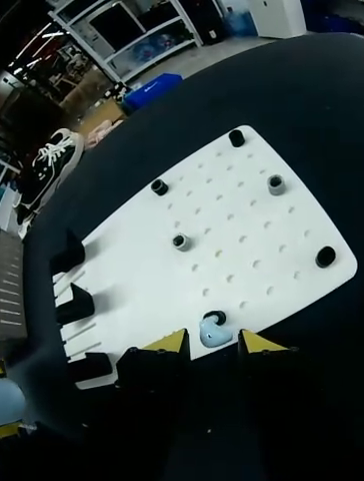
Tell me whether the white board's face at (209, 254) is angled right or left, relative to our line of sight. Left.
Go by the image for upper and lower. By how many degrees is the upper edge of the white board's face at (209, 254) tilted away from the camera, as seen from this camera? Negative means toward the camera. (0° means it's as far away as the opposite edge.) 14
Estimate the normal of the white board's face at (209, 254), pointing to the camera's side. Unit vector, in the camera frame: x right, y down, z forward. [-0.48, -0.29, -0.83]
